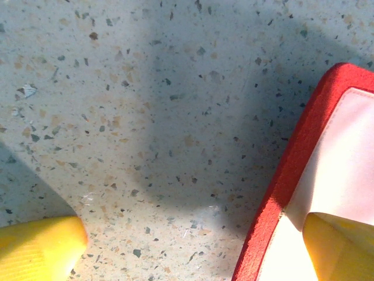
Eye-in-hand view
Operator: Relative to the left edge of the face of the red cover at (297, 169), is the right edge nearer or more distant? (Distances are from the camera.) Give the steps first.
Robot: Normal (right, down, forward): x=0.16, y=0.23, z=-0.96
Result: more distant
